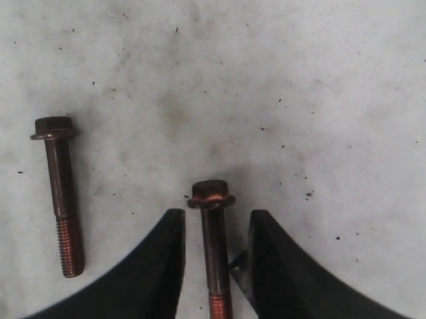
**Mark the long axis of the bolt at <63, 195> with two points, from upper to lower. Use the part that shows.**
<52, 116> and <74, 276>

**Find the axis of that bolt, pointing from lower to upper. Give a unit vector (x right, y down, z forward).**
[-0.13, -0.99, -0.07]

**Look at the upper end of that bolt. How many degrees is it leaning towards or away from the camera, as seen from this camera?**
6° towards

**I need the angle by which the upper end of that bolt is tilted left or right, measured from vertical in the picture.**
8° left

